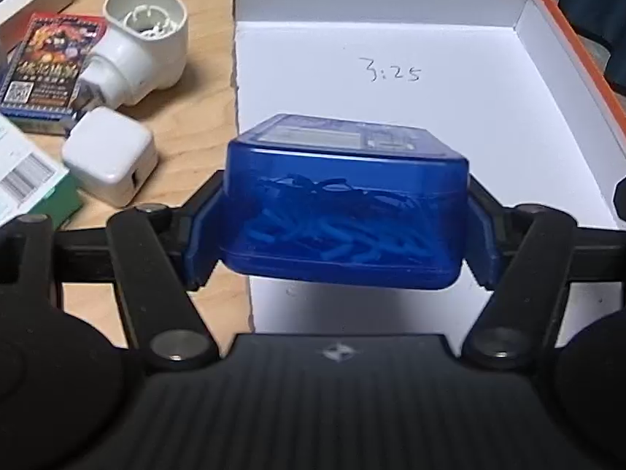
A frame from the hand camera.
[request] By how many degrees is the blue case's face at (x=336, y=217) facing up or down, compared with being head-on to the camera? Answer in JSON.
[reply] {"direction": "down", "degrees": 8}
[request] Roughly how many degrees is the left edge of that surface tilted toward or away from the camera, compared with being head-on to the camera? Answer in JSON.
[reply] {"direction": "away", "degrees": 3}
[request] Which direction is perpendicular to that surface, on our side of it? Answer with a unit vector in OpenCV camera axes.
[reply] x=-0.09, y=0.18, z=-0.98
